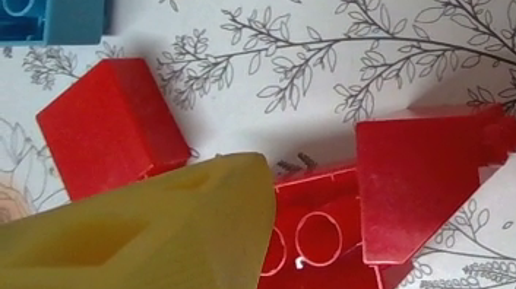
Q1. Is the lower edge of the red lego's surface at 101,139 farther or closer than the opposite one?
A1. farther

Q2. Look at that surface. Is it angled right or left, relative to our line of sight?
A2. left

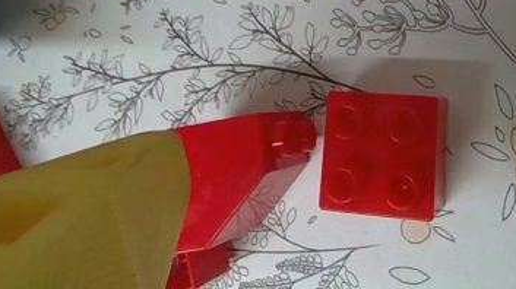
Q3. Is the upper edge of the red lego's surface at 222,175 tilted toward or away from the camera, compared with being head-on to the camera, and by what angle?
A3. toward by 7 degrees

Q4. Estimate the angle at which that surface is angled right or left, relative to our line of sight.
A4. left by 26 degrees

